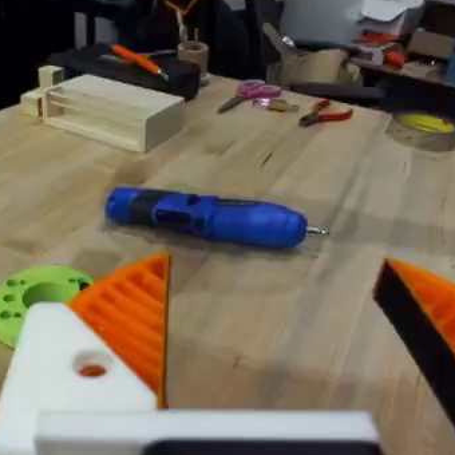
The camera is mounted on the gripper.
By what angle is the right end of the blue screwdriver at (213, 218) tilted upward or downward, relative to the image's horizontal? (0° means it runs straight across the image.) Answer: 9° downward
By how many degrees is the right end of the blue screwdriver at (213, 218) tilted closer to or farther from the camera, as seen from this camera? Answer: 5° closer to the camera
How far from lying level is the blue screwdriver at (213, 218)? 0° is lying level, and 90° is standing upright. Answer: 2°
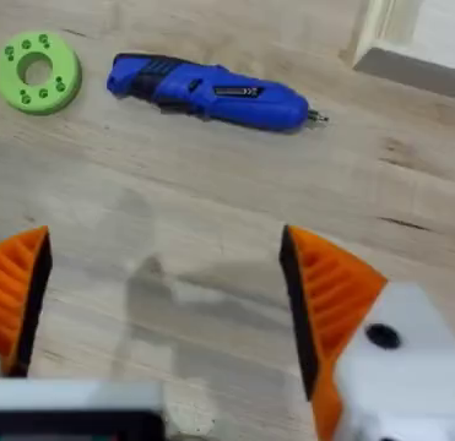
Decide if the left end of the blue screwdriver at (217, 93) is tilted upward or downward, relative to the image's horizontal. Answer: upward
